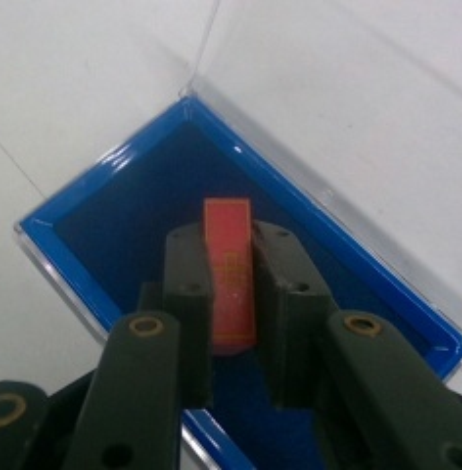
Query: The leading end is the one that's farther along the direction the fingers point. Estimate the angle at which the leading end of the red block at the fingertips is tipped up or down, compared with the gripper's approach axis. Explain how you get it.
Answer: Ends: upper 227,197; lower 236,353
Axis, lower to upper (right, down, forward): x=-0.06, y=-0.93, z=0.37
Fingers: x=-0.10, y=-0.31, z=0.95
Result: 50 degrees up
